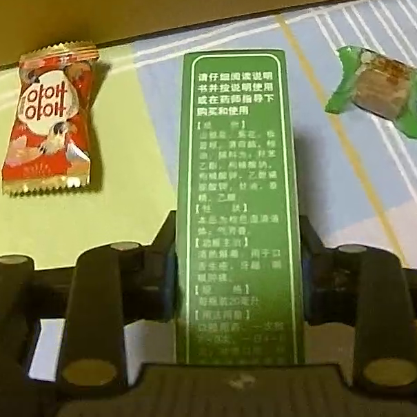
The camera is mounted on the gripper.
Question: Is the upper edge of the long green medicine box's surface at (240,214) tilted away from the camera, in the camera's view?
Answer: yes

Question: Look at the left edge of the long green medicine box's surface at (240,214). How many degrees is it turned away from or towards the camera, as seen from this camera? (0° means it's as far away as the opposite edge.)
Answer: 0°

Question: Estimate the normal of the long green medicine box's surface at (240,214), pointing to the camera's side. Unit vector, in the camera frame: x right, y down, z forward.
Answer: [-0.06, -0.31, -0.95]

